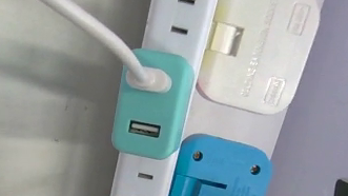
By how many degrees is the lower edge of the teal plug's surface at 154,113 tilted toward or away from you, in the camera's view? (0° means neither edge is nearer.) Away by 4 degrees
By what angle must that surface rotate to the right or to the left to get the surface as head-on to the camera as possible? 0 degrees
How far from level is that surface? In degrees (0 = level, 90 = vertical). 59 degrees
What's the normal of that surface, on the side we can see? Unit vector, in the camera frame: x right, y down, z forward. [0.04, 0.04, -1.00]
